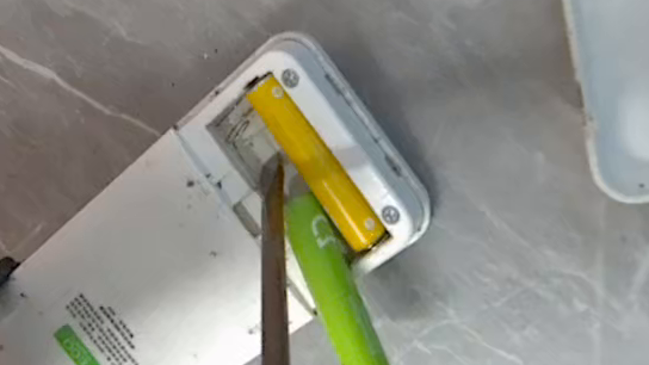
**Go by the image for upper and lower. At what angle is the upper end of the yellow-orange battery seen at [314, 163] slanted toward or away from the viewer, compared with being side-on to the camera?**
toward by 4 deg

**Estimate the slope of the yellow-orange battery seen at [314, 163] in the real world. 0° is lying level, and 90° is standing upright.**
18 deg

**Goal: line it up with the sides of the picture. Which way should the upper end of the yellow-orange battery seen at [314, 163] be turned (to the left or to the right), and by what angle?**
turn it right by 36 deg

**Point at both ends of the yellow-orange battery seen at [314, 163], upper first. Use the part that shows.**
[255, 81] and [373, 245]

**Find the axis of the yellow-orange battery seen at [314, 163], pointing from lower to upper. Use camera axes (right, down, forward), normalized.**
(-0.61, -0.79, -0.10)

